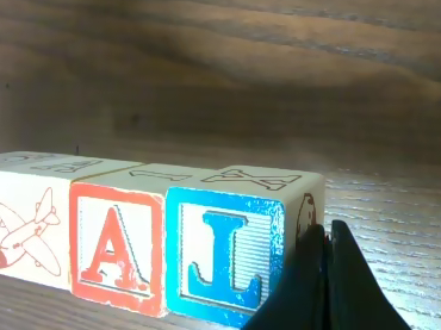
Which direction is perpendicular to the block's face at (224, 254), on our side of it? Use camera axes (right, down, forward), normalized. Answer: x=-0.52, y=0.13, z=-0.85
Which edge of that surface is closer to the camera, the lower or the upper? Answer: Upper
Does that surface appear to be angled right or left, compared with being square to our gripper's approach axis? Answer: Left
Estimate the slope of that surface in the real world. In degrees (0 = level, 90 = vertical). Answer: 7 deg
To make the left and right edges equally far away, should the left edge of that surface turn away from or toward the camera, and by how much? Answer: Turn it toward the camera by 32 deg
